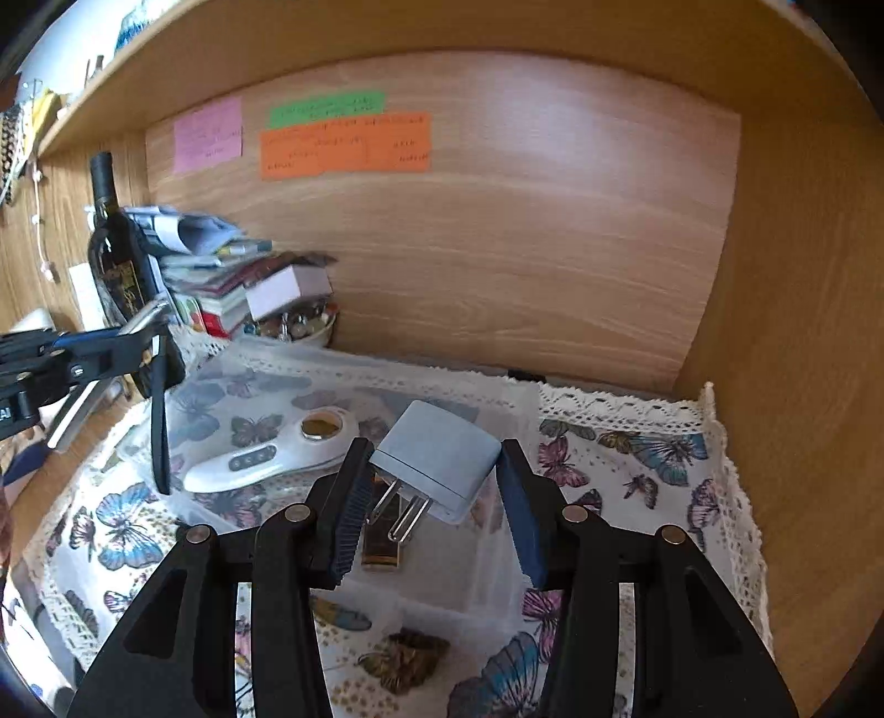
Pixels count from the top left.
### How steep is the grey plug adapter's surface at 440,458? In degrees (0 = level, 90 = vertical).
14°.

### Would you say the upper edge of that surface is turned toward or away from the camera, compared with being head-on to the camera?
Away.

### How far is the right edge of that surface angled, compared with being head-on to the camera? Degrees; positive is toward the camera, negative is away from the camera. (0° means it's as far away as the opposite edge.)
-2

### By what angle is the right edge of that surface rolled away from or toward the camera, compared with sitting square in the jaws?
1° away.

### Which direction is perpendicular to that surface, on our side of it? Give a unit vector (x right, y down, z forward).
[0.04, -0.65, -0.76]

